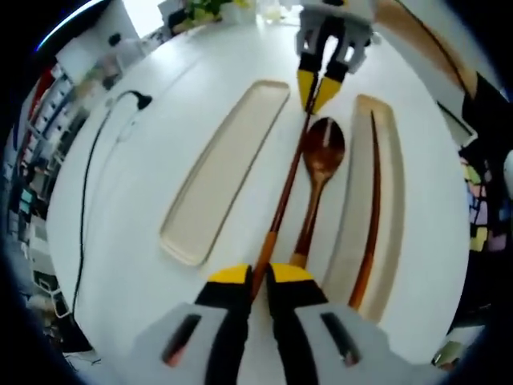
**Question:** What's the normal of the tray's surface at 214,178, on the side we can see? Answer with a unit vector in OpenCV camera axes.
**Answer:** (-0.14, -0.36, -0.92)

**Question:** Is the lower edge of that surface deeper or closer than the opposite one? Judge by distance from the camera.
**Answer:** closer

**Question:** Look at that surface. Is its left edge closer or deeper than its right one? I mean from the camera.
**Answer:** deeper

